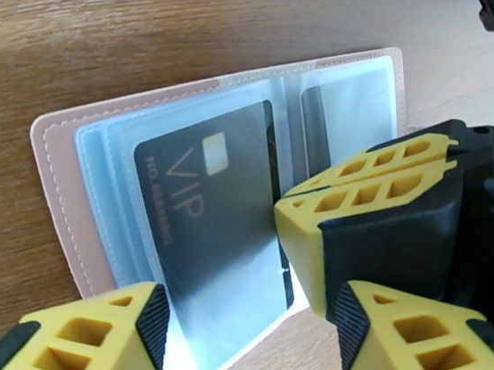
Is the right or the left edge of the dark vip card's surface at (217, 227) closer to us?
Left
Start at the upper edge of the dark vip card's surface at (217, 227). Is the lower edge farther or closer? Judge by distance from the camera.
Farther
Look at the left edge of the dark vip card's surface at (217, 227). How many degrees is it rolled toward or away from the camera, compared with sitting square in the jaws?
36° toward
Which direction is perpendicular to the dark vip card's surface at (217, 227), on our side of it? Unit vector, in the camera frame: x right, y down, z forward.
(0.58, 0.21, -0.79)
